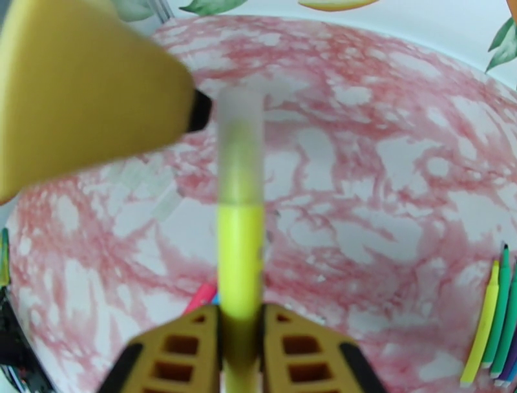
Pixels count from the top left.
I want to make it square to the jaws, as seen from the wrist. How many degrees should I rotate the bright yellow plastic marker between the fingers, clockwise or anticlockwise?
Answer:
turn it 1° anticlockwise
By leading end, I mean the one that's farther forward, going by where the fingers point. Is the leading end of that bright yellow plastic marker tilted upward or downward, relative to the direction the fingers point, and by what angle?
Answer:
61° up
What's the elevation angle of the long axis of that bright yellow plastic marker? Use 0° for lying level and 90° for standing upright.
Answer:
26°
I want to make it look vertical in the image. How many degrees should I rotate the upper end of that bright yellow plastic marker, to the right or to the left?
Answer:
0°
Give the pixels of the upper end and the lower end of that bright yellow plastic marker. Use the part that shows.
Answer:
(241, 88) and (239, 392)
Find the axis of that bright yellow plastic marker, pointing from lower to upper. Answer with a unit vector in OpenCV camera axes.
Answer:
[0.01, -1.00, 0.00]
